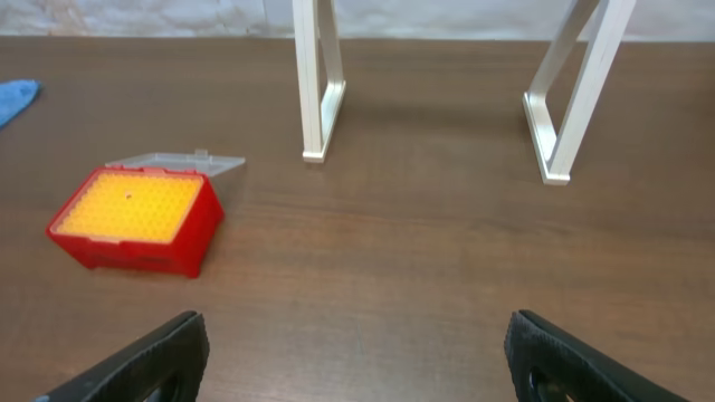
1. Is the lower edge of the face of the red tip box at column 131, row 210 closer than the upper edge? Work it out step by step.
Normal (right, down, forward): x=-0.01, y=-0.66, z=-0.75
Result: yes
